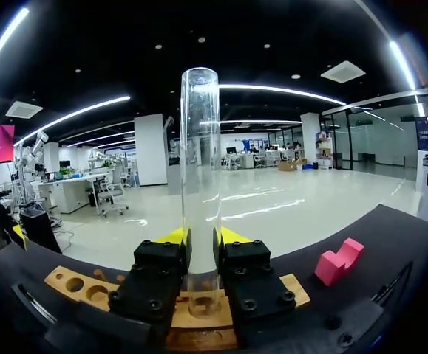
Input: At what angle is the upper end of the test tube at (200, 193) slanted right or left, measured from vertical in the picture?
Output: 0°
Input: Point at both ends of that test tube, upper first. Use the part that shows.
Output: (201, 68) and (202, 317)
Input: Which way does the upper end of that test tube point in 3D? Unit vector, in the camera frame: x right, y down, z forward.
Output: (0.00, -1.00, 0.02)
